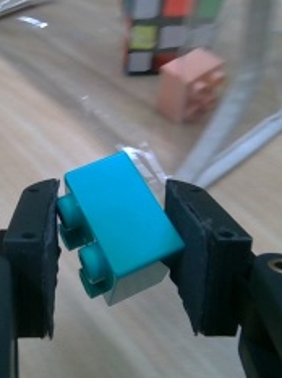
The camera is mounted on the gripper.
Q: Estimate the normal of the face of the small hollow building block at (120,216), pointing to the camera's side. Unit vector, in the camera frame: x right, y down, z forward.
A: x=0.13, y=-0.52, z=-0.84
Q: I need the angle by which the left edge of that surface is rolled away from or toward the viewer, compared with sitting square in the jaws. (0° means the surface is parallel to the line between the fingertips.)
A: away from the viewer by 1°
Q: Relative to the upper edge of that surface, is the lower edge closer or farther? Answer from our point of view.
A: closer
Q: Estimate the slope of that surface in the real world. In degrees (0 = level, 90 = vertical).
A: 8°
